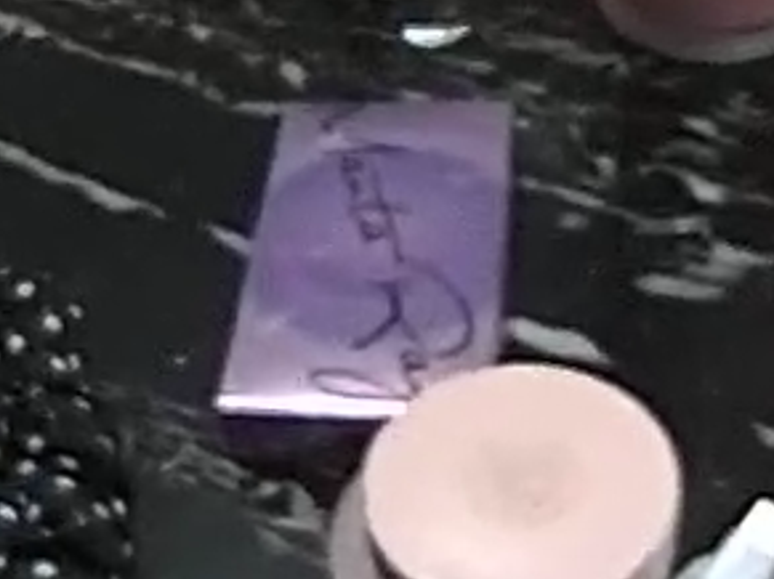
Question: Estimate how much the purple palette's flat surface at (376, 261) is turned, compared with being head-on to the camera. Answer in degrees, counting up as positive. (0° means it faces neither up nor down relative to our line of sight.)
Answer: 46

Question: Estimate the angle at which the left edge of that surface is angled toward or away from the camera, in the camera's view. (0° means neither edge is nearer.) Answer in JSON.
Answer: {"direction": "away", "degrees": 8}

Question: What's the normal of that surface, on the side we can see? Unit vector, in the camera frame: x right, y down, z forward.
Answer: x=-0.09, y=-0.70, z=-0.71

